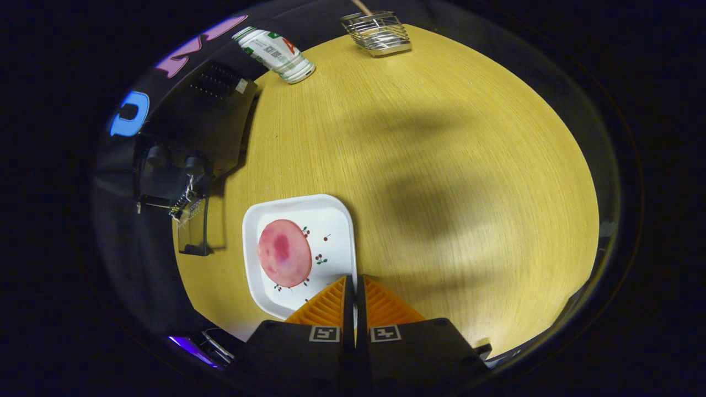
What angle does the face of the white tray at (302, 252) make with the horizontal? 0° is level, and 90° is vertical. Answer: 3 degrees
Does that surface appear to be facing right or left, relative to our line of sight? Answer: Left
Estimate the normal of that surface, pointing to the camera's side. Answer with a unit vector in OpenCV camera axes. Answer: (-0.34, -0.16, -0.93)
